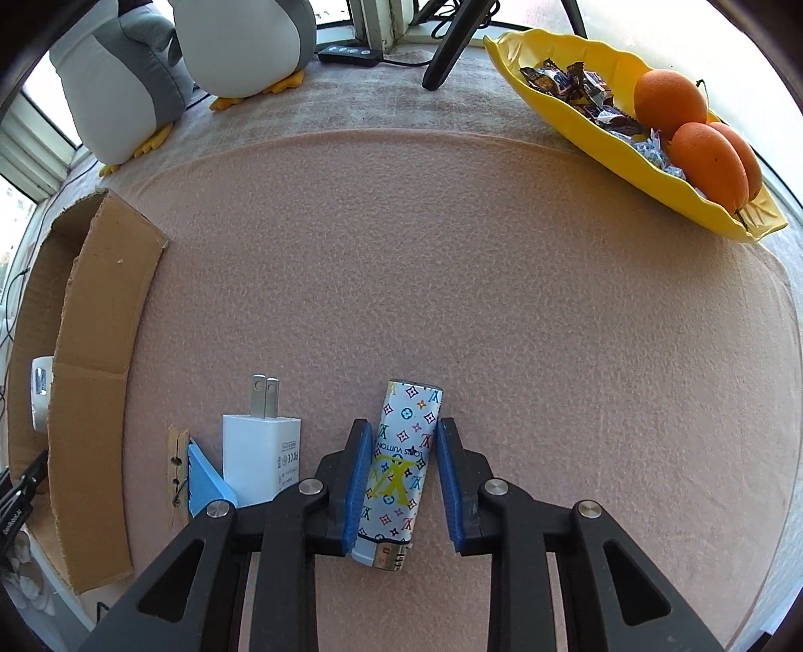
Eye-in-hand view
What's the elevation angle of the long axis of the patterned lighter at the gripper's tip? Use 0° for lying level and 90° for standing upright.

1°.

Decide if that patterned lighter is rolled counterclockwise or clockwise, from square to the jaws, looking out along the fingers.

Clockwise.

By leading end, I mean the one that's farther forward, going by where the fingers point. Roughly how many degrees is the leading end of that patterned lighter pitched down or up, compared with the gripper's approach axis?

63° up.

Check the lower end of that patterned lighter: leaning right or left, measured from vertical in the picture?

Left.

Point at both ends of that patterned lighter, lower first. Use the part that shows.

(378,568) and (416,383)

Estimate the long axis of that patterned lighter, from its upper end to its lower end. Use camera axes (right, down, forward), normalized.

x=-0.19, y=0.94, z=-0.28

